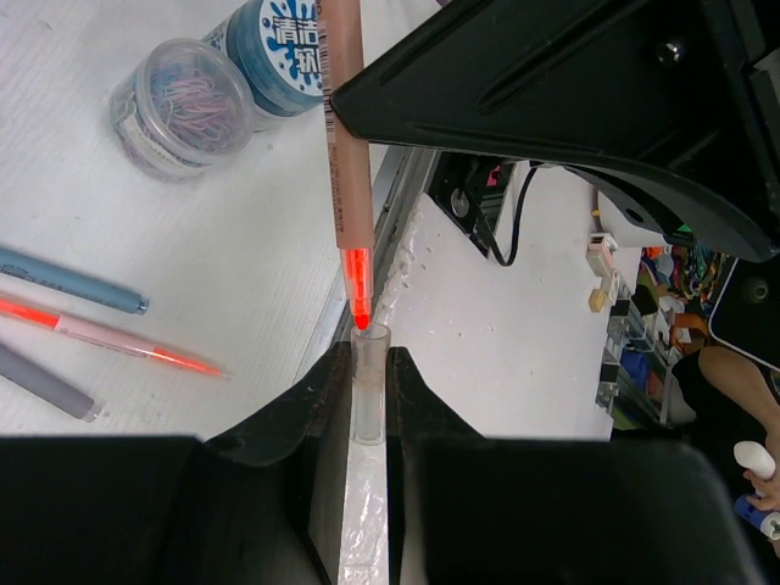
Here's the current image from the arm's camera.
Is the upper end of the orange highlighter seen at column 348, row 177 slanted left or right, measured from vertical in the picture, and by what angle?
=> 7 degrees left
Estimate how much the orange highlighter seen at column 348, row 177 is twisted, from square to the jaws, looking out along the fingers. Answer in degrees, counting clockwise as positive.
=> -6
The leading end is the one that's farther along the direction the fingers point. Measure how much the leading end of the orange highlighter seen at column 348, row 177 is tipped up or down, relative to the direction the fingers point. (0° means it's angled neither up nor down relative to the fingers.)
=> 61 degrees up
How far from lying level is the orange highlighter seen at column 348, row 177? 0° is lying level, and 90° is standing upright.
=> 11 degrees
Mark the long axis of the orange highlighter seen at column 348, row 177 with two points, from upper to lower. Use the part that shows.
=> column 327, row 0 and column 366, row 329
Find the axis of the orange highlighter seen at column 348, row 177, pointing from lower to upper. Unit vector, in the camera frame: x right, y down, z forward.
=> x=-0.09, y=-0.93, z=-0.36
